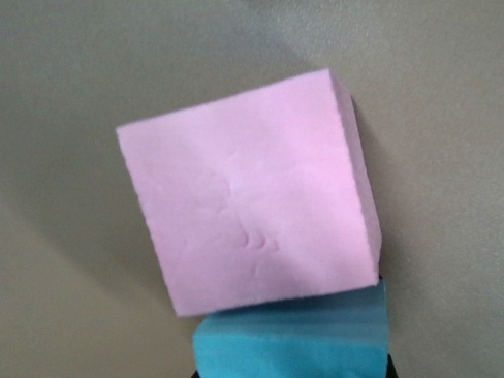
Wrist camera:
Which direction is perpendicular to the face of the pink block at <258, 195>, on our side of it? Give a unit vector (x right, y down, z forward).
[-0.31, 0.13, -0.94]
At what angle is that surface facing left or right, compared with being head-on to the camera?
Left by 17 degrees.
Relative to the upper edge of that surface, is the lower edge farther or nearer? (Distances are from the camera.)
Farther.
